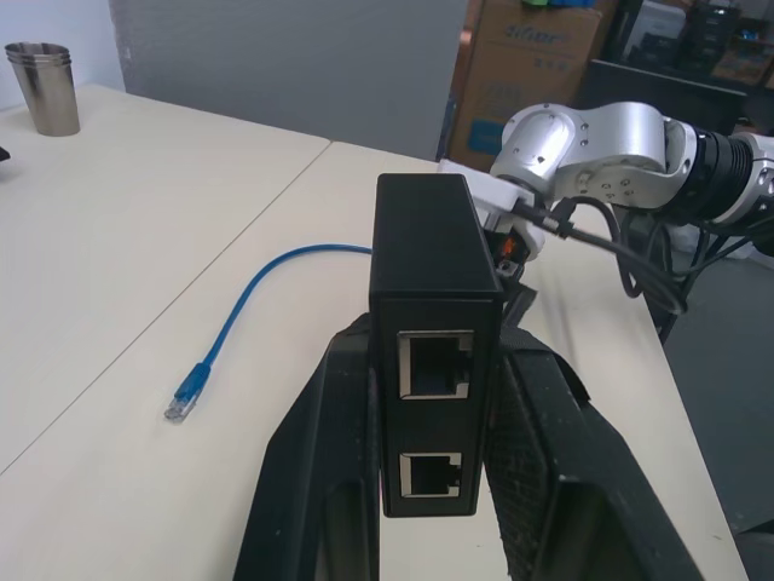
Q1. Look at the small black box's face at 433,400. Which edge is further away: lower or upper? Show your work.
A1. Normal (right, down, forward): (0.00, 0.47, -0.88)
Result: Lower.

